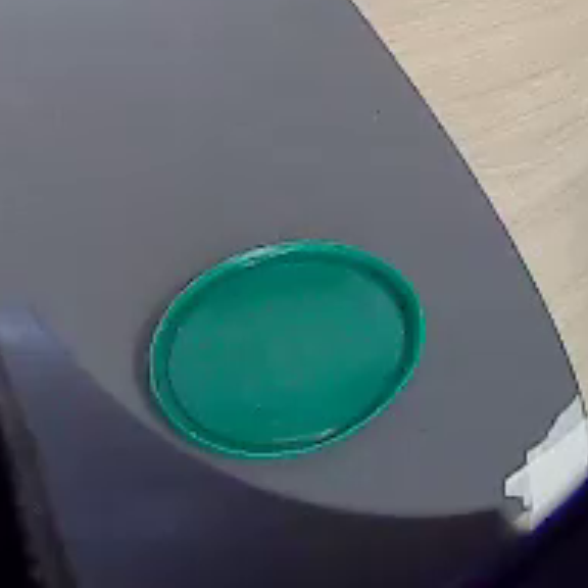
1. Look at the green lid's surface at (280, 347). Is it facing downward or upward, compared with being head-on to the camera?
up
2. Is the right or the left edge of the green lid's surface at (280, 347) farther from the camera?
right
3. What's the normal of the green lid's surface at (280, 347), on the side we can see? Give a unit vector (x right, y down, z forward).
x=0.14, y=-0.56, z=-0.82
